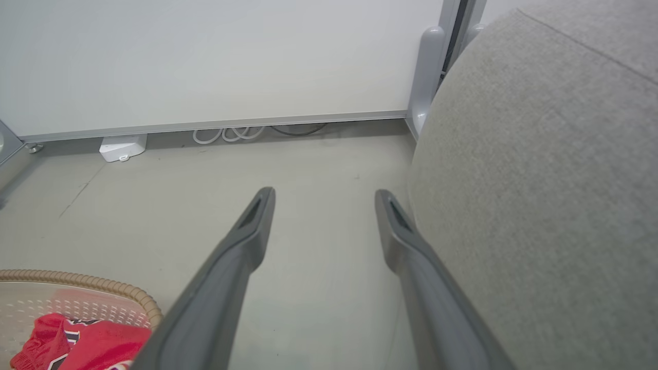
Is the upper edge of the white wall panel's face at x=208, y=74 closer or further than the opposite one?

Closer.

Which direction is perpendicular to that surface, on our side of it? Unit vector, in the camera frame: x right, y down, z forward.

(0.04, 0.74, -0.67)

